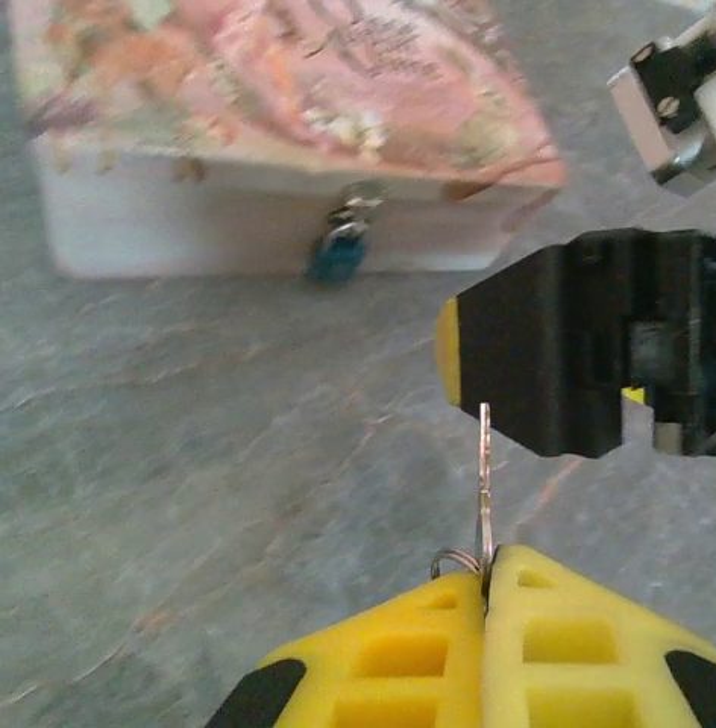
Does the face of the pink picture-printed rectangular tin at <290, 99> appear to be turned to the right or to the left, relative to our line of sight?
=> Right.
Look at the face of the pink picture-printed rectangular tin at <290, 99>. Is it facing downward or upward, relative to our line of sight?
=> Up.
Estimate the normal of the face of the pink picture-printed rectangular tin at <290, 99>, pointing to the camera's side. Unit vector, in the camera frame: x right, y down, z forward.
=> (0.32, -0.43, -0.84)
